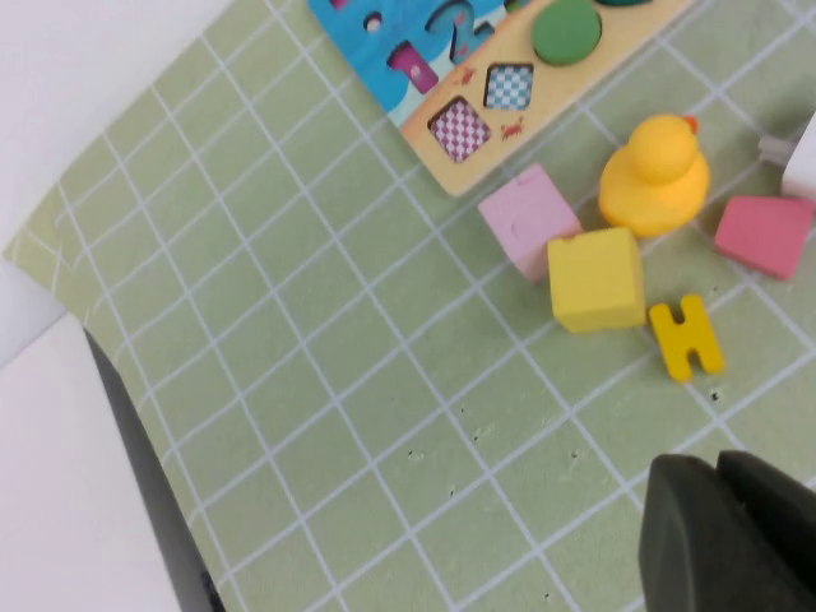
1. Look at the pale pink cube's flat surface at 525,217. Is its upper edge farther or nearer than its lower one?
Farther
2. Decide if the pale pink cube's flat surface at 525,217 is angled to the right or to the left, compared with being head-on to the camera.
To the left
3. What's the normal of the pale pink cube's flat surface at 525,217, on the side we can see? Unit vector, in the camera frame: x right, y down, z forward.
[-0.42, -0.27, -0.87]
